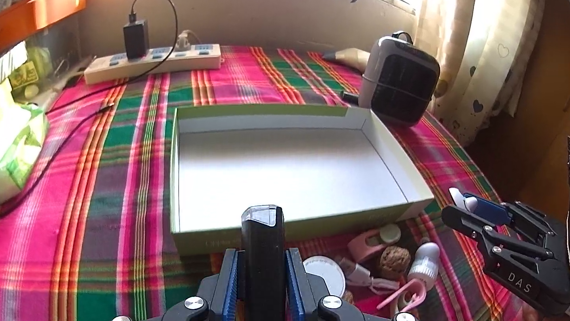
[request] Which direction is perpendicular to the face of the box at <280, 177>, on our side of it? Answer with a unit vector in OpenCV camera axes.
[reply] (0.20, -0.71, -0.68)
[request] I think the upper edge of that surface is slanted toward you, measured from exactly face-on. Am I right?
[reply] No
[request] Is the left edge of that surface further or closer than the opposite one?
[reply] Closer
